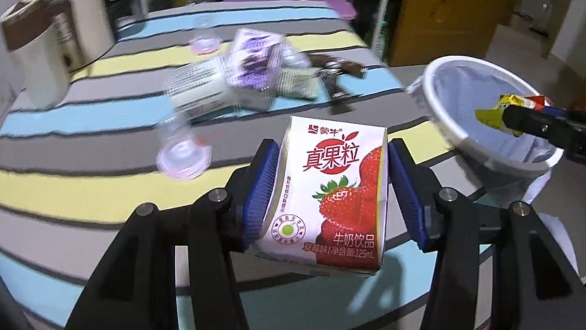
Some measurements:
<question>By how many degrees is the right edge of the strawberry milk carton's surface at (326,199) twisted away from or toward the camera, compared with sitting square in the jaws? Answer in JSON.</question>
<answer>{"direction": "toward", "degrees": 1}</answer>
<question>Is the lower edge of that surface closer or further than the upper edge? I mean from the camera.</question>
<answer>closer</answer>
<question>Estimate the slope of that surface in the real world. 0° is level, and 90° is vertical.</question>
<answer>10 deg</answer>
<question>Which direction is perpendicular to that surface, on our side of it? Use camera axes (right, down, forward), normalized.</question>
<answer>x=-0.13, y=-0.50, z=-0.85</answer>
